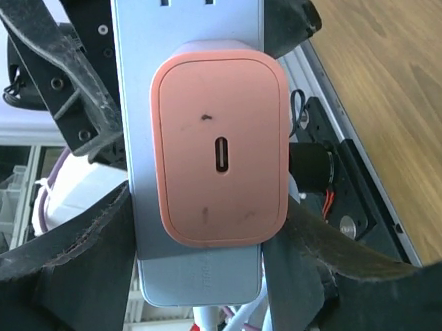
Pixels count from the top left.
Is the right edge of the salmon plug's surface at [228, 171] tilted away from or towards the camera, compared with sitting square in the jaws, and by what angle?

1° away from the camera

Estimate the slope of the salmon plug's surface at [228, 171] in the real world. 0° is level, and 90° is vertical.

78°

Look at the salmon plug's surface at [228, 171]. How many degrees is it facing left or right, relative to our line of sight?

3° right

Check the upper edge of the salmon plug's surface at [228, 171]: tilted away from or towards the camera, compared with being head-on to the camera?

Towards the camera

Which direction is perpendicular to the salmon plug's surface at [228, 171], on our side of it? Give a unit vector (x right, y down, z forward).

[0.03, 0.39, -0.92]

